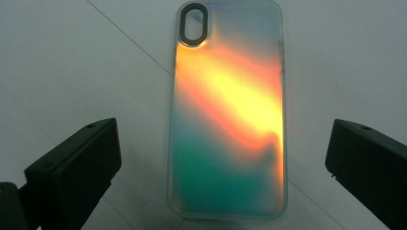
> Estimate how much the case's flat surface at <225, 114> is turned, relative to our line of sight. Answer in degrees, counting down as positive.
-9
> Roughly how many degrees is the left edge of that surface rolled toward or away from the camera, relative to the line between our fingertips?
3° away from the camera
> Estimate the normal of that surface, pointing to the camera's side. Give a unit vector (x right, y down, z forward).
x=-0.04, y=-0.16, z=-0.99
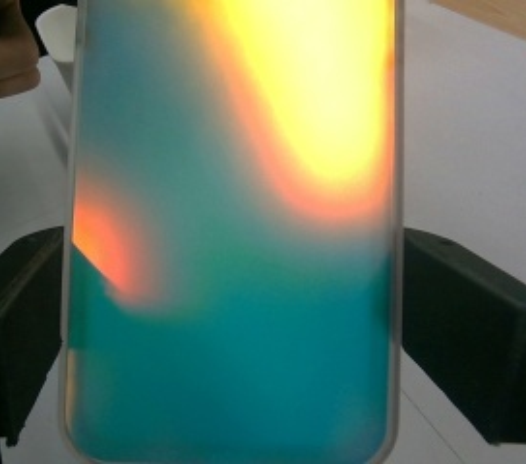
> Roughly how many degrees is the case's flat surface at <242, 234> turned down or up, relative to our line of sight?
3° up
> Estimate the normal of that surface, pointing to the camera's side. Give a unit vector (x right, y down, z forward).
x=0.18, y=-0.05, z=-0.98
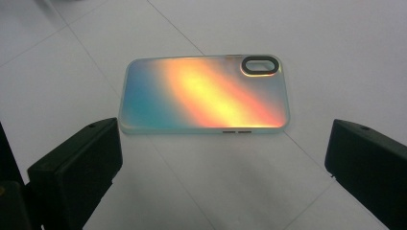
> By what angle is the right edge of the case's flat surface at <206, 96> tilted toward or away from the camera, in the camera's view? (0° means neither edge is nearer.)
6° toward the camera
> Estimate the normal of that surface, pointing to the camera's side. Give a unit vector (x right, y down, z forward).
x=-0.11, y=-0.33, z=-0.94
